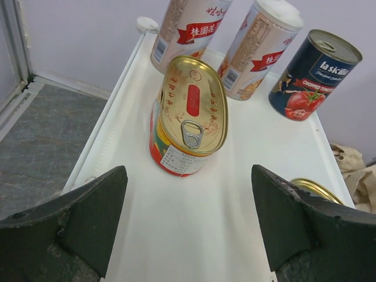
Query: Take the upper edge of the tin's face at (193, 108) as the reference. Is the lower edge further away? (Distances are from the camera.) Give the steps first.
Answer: Normal (right, down, forward): x=0.38, y=-0.59, z=-0.71
Result: No.
